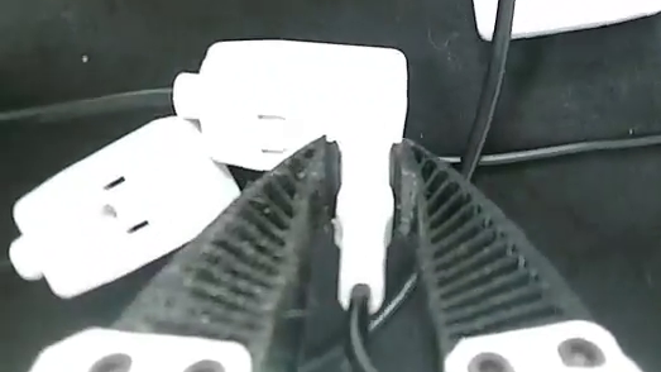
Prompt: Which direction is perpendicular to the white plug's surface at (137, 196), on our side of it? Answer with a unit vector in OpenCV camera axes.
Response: (-0.12, 0.16, -0.98)

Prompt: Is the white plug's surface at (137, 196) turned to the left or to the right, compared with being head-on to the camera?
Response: Left.

